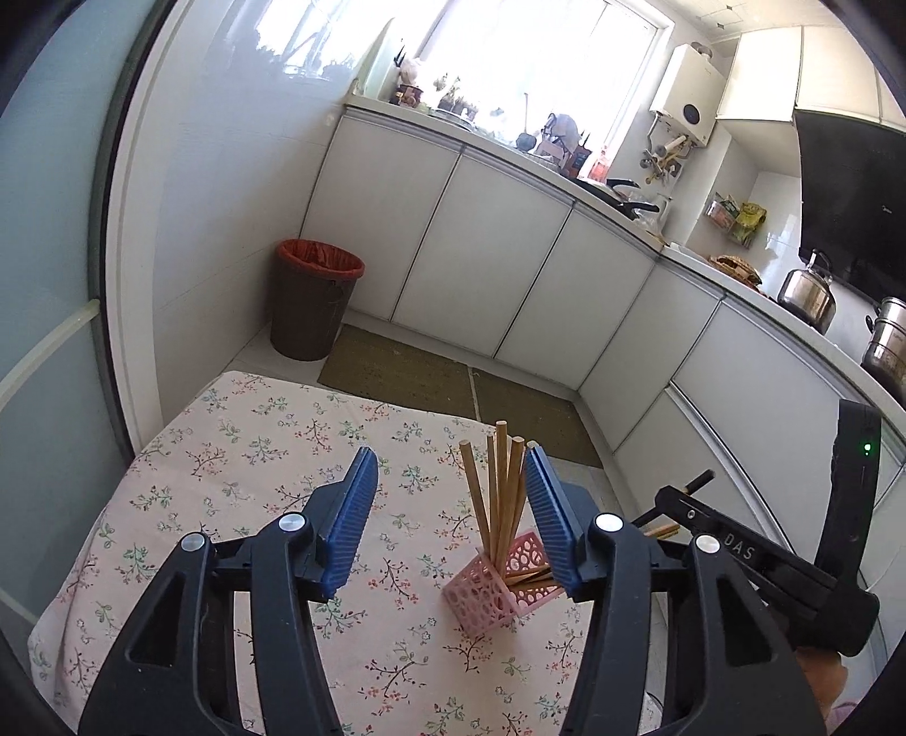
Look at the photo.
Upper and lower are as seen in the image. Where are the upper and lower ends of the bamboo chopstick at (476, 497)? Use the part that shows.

(464, 440) and (489, 553)

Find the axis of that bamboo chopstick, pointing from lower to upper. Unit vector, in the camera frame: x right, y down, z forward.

(-0.20, -0.94, -0.26)

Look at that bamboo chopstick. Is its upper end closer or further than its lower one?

closer

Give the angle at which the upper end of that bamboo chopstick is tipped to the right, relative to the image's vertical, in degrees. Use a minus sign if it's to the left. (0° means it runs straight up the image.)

-13

